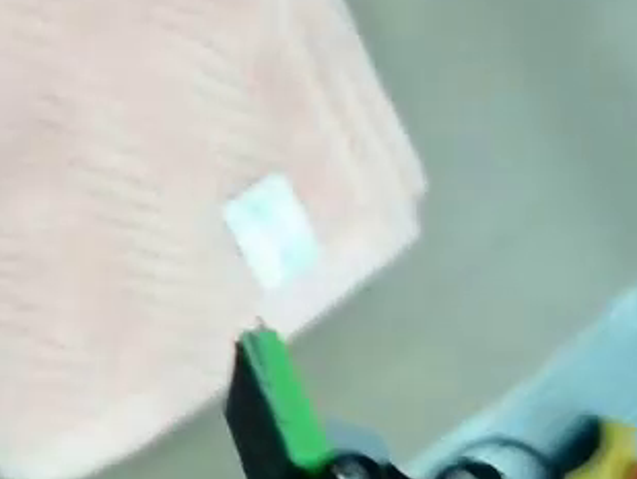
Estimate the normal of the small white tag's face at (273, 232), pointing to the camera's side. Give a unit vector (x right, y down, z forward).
x=0.51, y=0.17, z=-0.84
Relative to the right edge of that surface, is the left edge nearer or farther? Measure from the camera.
Nearer
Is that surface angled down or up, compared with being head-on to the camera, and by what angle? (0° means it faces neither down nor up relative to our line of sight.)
Down by 10 degrees
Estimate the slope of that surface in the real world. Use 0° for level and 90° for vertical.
1 degree
